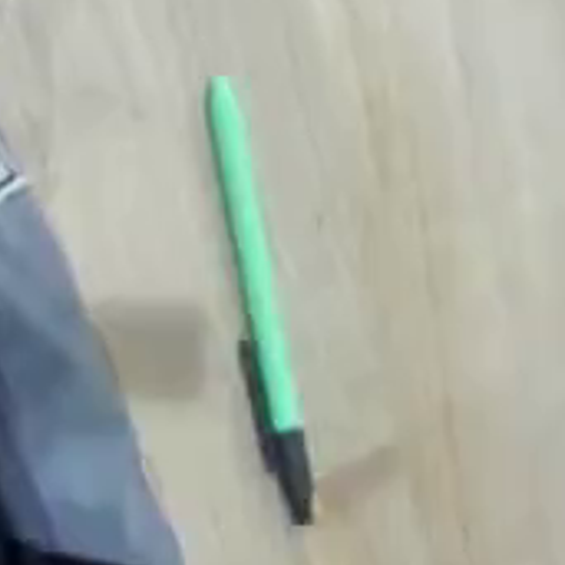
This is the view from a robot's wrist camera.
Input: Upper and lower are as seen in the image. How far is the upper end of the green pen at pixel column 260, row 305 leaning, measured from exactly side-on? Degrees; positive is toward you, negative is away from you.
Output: 5
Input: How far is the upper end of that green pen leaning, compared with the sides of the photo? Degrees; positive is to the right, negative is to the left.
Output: -10
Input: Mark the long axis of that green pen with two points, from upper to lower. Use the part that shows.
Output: column 221, row 76 and column 298, row 525
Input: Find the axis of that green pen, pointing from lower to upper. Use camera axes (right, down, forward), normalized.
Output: x=-0.18, y=-0.98, z=-0.06
